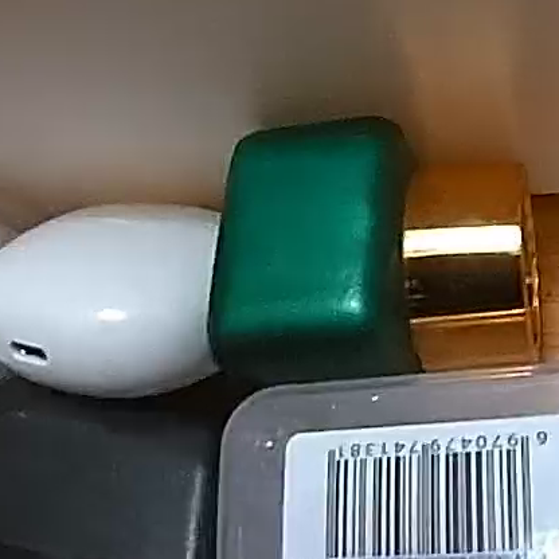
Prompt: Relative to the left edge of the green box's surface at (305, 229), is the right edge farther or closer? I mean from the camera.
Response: closer

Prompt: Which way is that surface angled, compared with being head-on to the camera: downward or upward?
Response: up

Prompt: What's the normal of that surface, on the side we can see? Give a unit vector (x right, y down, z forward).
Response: x=-0.38, y=-0.40, z=-0.83

